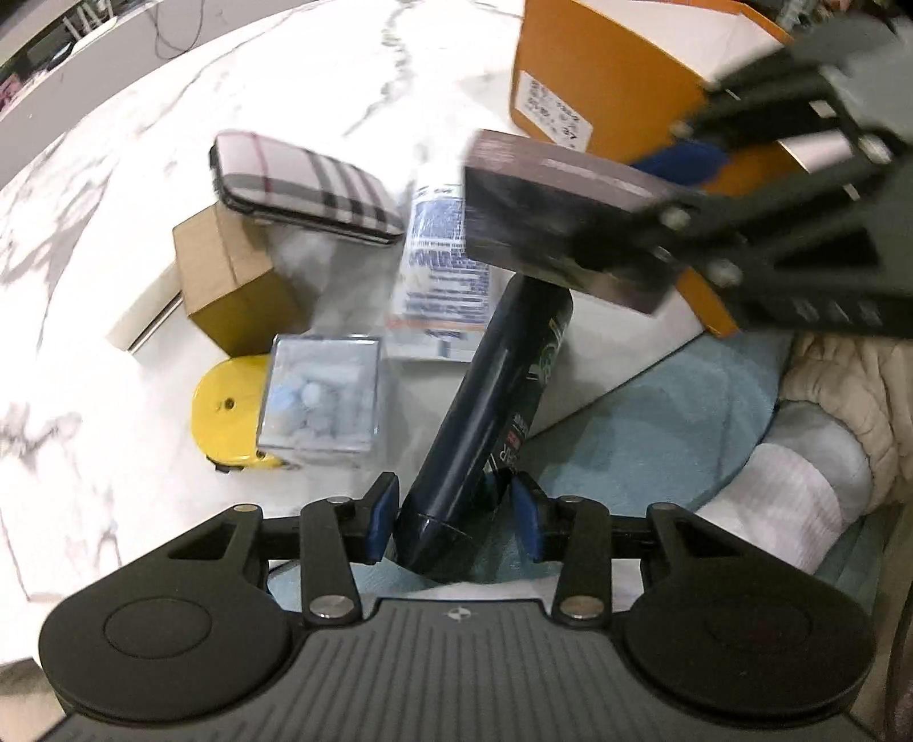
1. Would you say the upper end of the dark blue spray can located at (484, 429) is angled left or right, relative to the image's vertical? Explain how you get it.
Ends: upper (548, 281); lower (417, 574)
Result: right
